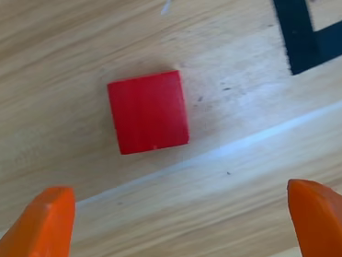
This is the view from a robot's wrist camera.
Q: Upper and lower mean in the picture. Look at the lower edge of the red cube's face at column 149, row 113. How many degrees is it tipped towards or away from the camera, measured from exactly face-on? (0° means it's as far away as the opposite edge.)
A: Away by 8°.
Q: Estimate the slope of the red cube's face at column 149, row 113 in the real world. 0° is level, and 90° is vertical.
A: 1°.
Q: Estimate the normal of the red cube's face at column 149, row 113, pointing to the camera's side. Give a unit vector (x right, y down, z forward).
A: x=0.00, y=0.17, z=-0.99
